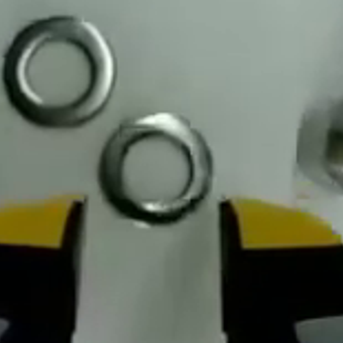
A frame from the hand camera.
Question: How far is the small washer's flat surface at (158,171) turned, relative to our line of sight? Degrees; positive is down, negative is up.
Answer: 5

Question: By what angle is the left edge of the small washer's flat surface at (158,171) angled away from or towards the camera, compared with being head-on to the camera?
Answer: Towards the camera by 5 degrees.

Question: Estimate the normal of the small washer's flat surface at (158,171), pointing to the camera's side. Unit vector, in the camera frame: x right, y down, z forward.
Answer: (0.12, 0.08, -0.99)

